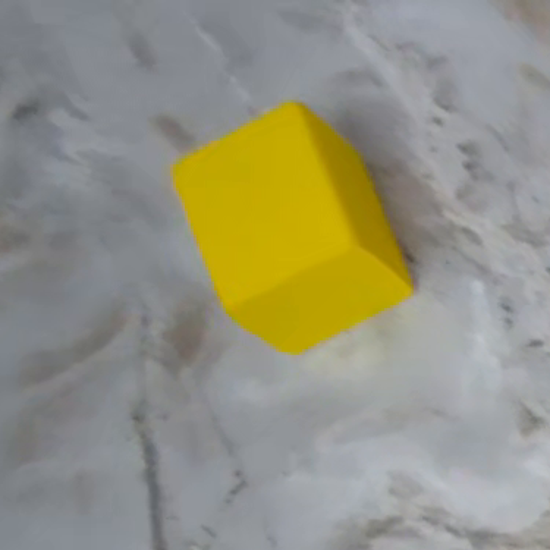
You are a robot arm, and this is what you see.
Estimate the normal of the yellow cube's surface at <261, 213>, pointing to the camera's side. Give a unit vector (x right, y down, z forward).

x=-0.66, y=-0.40, z=-0.64

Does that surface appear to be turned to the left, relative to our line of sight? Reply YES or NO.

YES

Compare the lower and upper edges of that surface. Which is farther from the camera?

the upper edge

